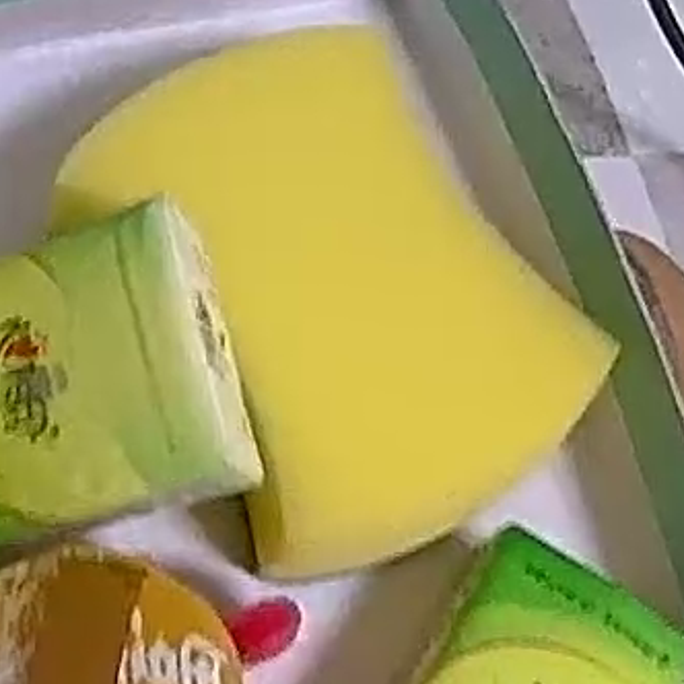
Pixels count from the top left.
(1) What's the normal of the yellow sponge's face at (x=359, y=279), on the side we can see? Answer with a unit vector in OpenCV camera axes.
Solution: x=0.24, y=-0.38, z=-0.89
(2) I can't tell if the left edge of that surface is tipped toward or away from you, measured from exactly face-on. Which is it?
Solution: Toward me.
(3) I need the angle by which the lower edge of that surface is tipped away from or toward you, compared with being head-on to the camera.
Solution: 26° toward me.
